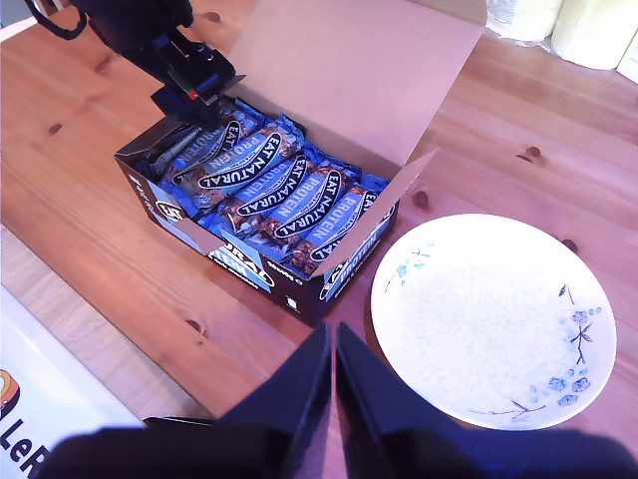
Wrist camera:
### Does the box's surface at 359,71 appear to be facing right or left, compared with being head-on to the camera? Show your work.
Normal (right, down, forward): [-0.36, -0.13, -0.92]
Result: Left.

